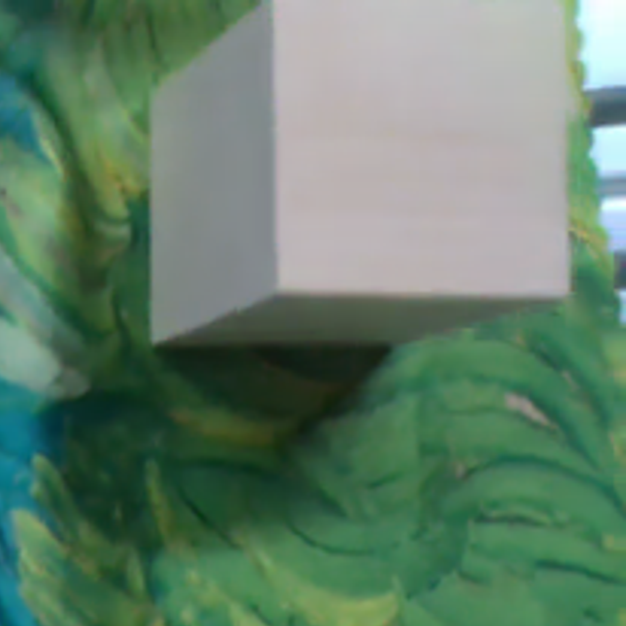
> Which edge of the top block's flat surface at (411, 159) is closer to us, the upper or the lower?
Lower
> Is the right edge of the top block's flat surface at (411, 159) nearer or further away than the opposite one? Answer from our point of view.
Further away
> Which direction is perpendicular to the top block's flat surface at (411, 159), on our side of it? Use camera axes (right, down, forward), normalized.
x=0.49, y=-0.19, z=-0.85
